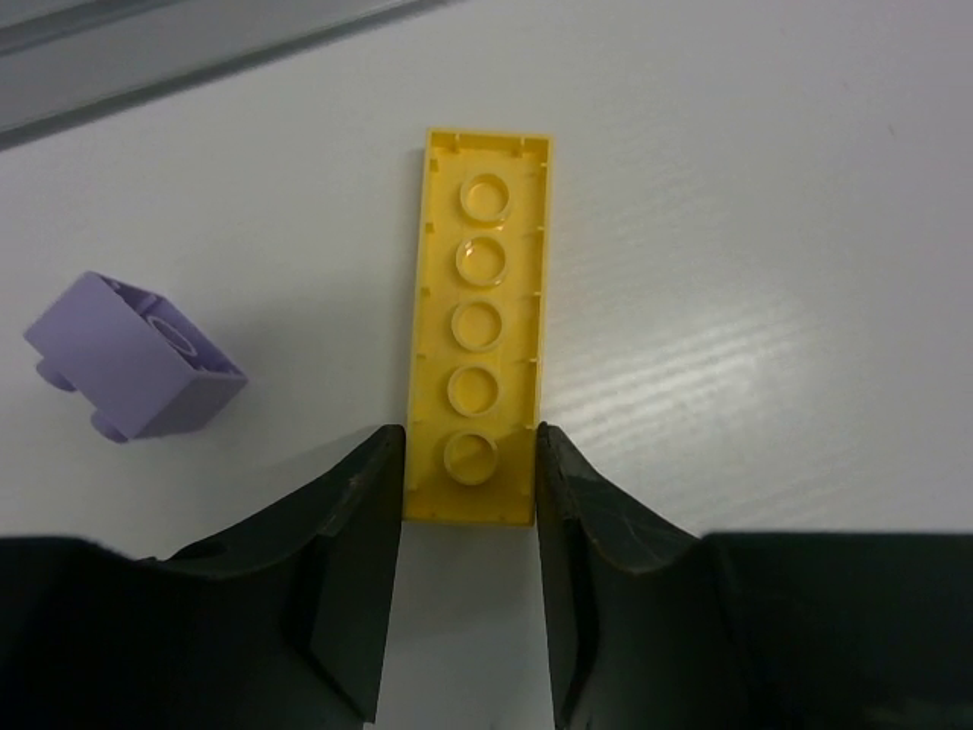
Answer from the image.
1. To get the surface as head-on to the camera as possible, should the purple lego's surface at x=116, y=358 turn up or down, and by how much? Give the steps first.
Normal (right, down, forward): x=0.06, y=-0.08, z=-0.99
Result: turn it 6° down
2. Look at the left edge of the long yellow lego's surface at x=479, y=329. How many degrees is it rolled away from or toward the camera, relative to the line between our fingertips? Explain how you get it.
Normal (right, down, forward): x=0.04, y=-0.09, z=-0.99
Line between the fingertips: x=1.00, y=-0.01, z=-0.01
Result: 3° toward
